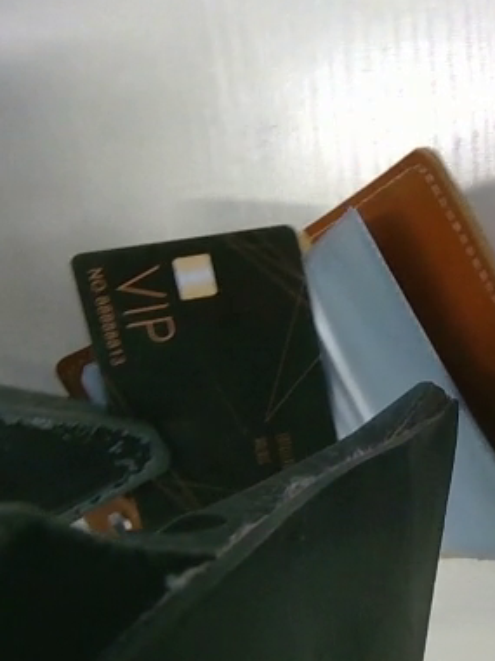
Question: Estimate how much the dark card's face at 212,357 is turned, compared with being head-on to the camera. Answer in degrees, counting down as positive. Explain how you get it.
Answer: Normal (right, down, forward): (-0.27, 0.12, -0.95)
Result: 9

